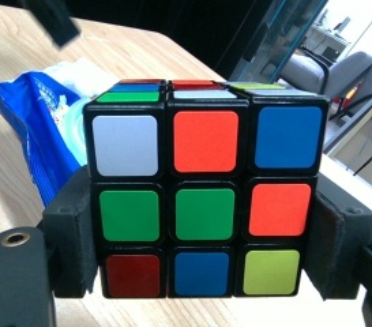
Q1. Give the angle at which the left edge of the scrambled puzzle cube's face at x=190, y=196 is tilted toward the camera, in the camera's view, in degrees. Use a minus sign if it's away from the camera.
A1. 4

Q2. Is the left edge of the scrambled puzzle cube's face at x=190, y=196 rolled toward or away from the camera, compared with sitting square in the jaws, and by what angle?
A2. 0°.

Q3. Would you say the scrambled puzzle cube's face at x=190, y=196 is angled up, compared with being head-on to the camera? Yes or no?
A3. No.

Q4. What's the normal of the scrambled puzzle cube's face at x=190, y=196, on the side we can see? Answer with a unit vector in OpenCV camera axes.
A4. [0.06, 0.29, -0.96]

